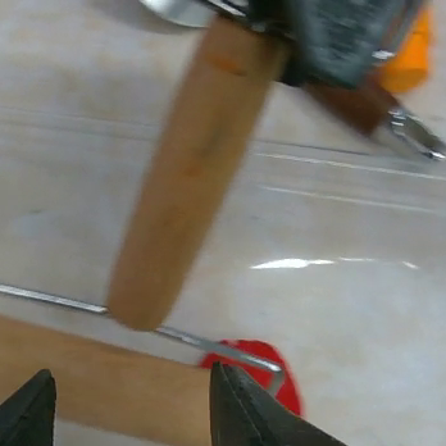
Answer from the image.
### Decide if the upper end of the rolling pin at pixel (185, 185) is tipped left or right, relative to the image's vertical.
right

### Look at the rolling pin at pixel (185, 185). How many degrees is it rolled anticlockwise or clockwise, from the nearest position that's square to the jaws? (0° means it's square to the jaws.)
19 degrees clockwise

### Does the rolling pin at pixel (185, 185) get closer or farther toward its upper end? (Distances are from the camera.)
closer

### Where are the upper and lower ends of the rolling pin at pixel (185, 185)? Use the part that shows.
(250, 26) and (126, 326)

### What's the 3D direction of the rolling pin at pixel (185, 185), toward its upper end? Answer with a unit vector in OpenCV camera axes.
[0.39, -0.83, -0.39]

